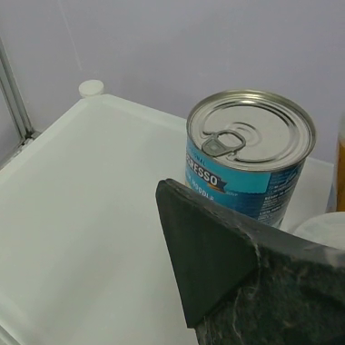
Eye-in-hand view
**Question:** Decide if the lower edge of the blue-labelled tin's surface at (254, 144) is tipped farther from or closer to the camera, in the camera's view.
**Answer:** closer

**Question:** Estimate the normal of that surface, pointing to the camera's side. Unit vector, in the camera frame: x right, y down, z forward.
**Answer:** [-0.01, -0.61, -0.79]

